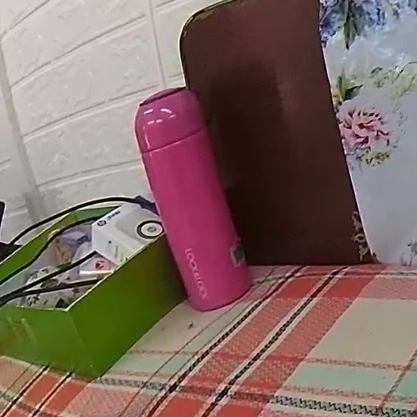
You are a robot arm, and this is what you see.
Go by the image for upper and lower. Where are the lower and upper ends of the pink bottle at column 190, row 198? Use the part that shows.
column 225, row 305 and column 162, row 90
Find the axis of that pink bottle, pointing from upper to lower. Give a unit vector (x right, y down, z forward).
x=0.32, y=0.92, z=0.21
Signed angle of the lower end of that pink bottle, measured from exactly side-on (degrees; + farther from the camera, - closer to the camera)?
11
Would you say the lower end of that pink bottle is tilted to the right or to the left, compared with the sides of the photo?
right
